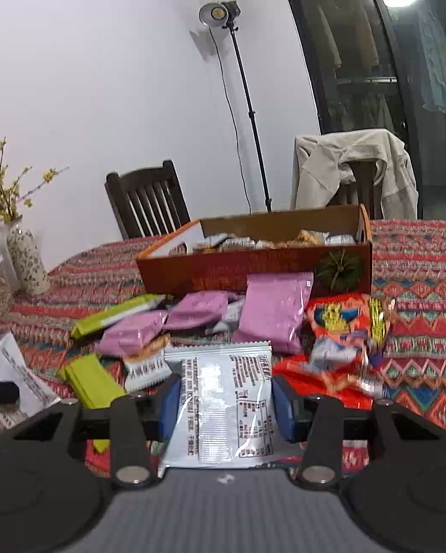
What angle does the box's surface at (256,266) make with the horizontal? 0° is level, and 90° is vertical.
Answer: 88 degrees
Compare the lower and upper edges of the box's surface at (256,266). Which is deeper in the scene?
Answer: Lower
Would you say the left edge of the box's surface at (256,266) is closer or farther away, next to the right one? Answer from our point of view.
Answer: Farther away
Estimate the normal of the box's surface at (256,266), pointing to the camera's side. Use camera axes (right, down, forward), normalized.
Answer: (-0.35, 0.43, -0.83)
